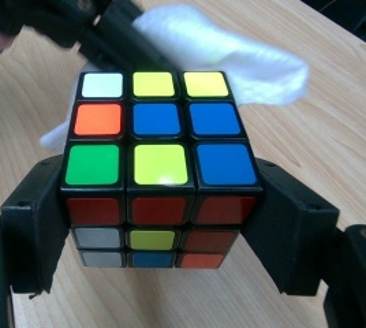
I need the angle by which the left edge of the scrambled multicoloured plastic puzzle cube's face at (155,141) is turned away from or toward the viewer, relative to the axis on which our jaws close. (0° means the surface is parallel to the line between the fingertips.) 2° away
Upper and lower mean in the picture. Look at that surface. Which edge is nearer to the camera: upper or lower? Lower
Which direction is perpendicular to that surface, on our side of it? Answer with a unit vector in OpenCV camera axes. x=0.12, y=-0.63, z=-0.76
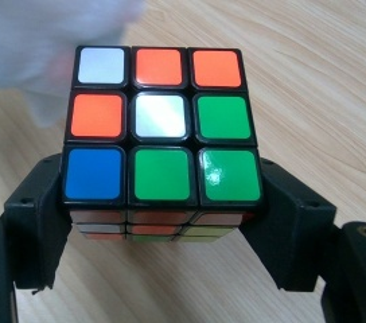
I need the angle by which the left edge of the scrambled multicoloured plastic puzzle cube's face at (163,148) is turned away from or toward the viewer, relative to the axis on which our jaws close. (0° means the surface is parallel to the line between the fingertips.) 1° away
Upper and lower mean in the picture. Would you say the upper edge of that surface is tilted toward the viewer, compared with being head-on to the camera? No
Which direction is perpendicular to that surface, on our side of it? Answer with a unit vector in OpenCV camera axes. x=0.16, y=-0.43, z=-0.89
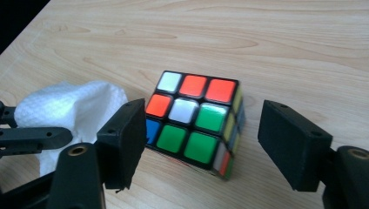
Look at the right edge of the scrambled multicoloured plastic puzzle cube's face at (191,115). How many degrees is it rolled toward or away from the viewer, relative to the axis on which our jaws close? 19° toward
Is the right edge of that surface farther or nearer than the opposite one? Nearer
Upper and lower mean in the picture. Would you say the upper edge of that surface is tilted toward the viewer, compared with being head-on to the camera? No
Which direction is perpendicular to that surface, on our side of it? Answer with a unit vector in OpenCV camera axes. x=-0.32, y=-0.40, z=-0.86
